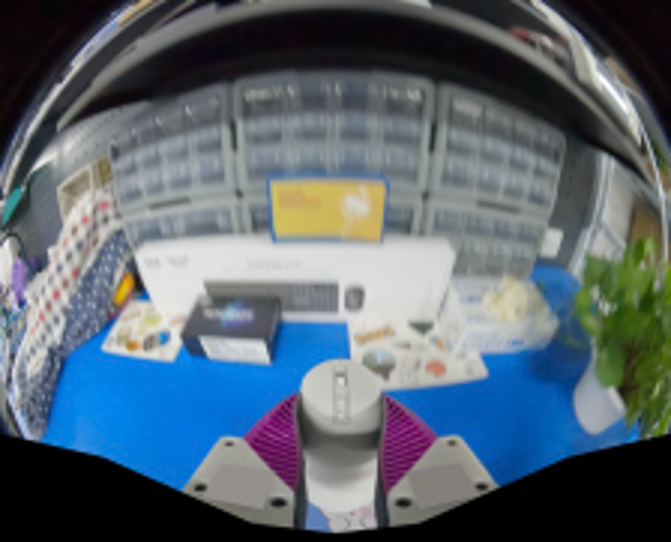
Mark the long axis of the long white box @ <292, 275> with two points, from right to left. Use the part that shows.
<452, 285> and <135, 271>
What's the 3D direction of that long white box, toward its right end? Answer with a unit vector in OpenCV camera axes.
[1.00, 0.05, 0.02]
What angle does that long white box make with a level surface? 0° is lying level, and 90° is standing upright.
3°
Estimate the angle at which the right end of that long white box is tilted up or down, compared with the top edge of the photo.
3° down
